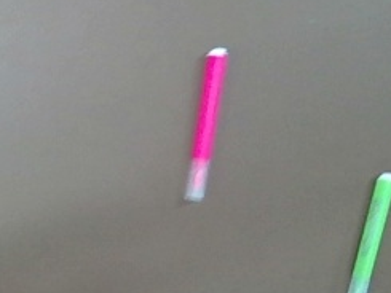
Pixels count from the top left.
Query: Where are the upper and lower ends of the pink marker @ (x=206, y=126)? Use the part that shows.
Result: (x=219, y=48) and (x=193, y=201)
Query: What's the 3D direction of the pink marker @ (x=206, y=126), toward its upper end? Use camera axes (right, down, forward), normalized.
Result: x=0.15, y=-0.99, z=-0.02
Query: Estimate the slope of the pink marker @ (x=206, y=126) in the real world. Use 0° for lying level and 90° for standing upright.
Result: 3°.
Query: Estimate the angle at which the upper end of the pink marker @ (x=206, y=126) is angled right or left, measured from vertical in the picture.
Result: Right by 9°.
